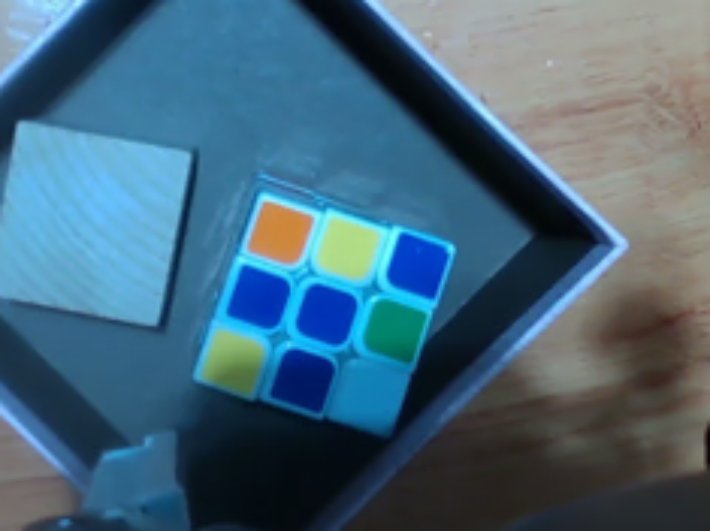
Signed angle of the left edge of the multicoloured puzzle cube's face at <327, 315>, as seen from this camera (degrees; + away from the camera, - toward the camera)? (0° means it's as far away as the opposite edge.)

-4

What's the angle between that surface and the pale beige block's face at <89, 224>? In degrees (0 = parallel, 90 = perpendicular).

1 deg

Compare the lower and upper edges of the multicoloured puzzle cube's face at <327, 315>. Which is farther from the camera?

The lower edge

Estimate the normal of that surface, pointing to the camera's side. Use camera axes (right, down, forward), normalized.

x=0.10, y=0.12, z=-0.99

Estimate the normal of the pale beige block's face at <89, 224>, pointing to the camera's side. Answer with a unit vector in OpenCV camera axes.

x=0.12, y=0.11, z=-0.99

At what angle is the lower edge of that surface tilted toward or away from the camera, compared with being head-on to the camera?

5 deg away from the camera

